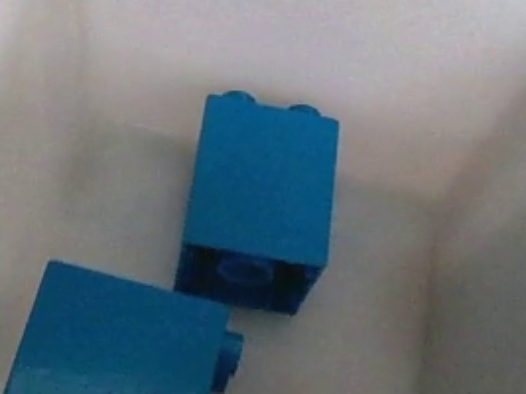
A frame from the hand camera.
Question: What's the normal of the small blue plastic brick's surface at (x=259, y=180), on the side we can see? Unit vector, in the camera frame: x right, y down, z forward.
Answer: (0.13, -0.47, -0.87)

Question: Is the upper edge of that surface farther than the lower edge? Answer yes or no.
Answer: yes

